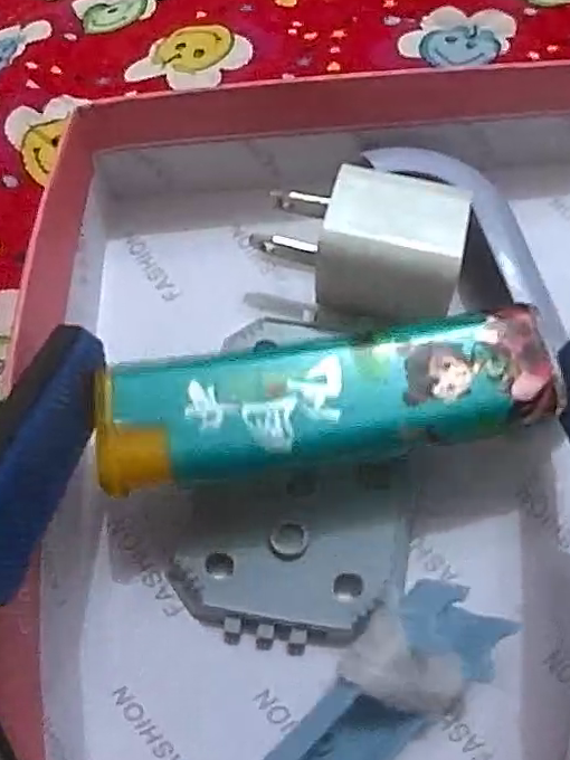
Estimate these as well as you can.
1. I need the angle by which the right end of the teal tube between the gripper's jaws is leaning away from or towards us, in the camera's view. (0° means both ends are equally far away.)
Away by 5°
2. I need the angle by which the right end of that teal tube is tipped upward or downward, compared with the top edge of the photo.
Up by 11°
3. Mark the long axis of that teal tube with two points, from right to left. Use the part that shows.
554,350 and 92,437
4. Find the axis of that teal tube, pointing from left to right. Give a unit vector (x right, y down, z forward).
x=0.98, y=-0.18, z=0.03
